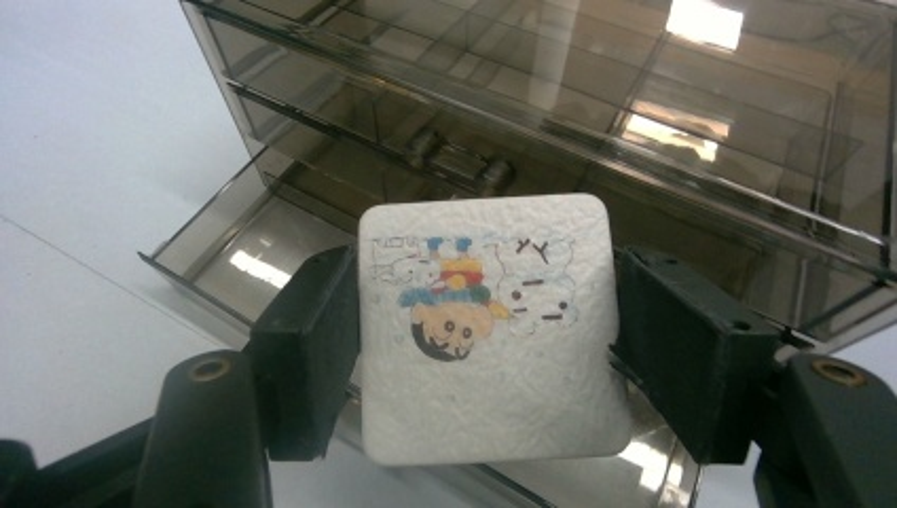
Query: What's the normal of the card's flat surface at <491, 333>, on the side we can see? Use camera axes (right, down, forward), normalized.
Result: x=-0.02, y=-0.16, z=-0.99
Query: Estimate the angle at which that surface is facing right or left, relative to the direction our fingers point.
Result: 2° left
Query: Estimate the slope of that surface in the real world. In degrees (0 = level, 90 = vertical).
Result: 24°
